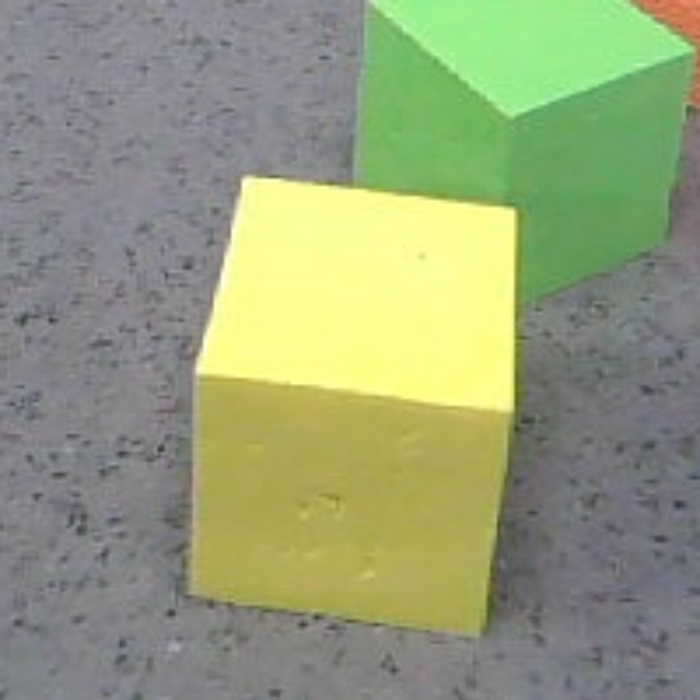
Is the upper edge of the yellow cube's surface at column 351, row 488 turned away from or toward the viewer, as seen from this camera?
toward
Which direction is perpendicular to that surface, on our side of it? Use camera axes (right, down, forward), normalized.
(-0.11, 0.69, -0.72)
